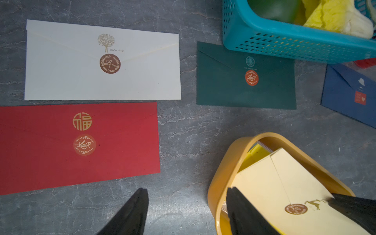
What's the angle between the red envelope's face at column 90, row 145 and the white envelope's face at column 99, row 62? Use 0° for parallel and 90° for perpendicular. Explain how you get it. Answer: Normal (right, down, forward): (0.21, -0.05, -0.98)
Other normal: (0.21, -0.07, -0.97)
Result: 1°.
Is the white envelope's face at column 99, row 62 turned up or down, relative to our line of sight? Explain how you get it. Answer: Normal (right, down, forward): (0.21, -0.07, -0.97)
Result: Up.
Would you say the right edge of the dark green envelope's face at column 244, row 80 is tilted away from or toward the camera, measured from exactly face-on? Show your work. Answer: Normal (right, down, forward): (0.21, -0.05, -0.98)
Result: Away.
